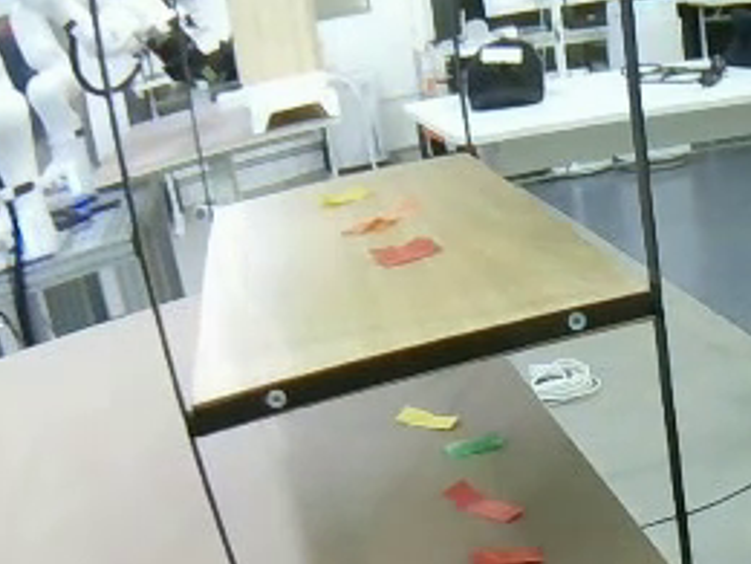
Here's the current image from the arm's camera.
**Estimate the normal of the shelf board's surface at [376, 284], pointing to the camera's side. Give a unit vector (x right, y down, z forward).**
x=-0.19, y=-0.94, z=-0.28

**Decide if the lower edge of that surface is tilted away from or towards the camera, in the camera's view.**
towards

